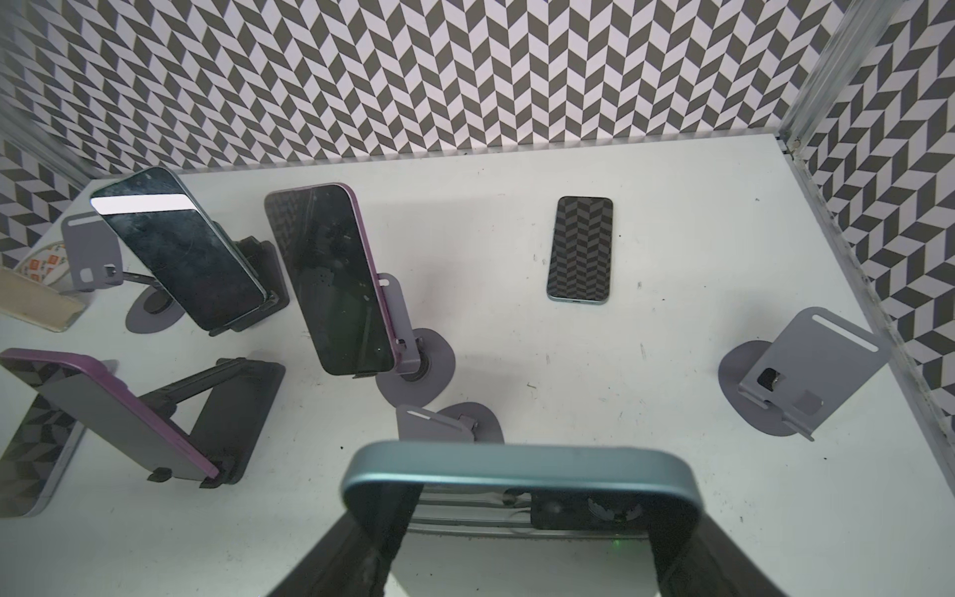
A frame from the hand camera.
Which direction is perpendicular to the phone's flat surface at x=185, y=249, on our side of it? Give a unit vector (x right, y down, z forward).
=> (0.29, 0.25, -0.92)
